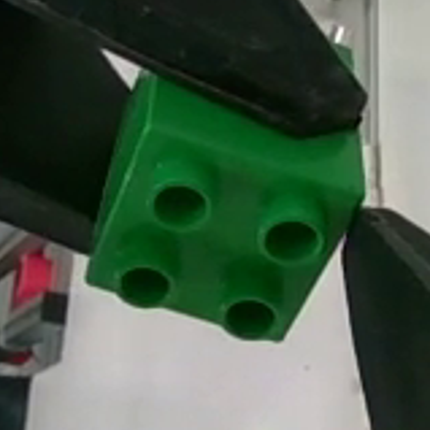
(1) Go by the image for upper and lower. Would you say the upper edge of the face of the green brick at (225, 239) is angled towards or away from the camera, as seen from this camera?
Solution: towards
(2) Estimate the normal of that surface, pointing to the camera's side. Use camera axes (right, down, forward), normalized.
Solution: [-0.09, 0.59, -0.80]
